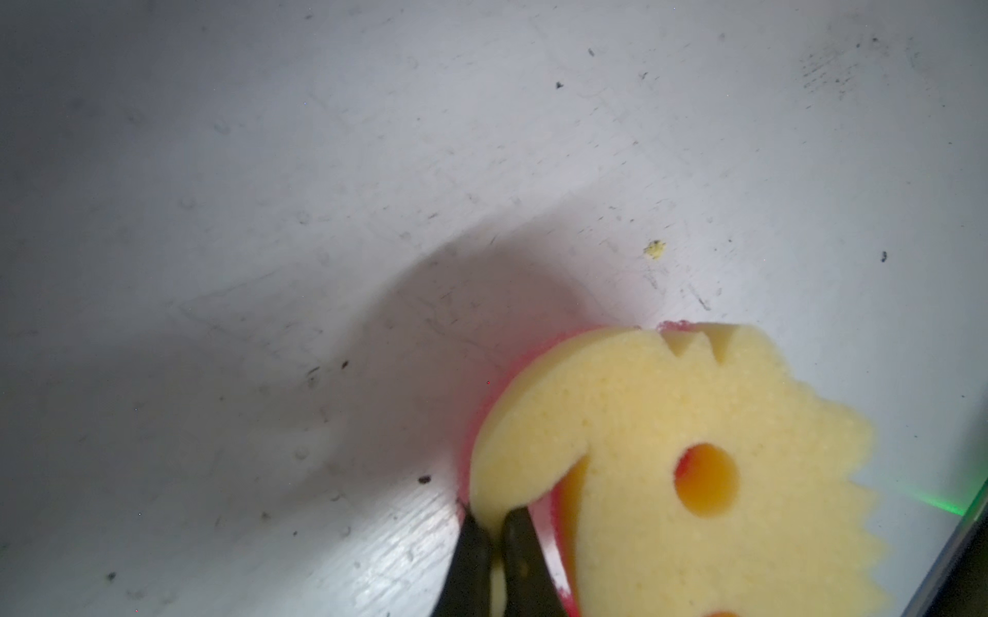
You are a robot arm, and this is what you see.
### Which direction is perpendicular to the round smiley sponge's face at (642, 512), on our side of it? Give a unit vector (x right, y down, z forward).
[0.15, -0.05, -0.99]

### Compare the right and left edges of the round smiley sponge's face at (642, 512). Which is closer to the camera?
Left.

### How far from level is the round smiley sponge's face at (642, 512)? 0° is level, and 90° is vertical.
9 deg.

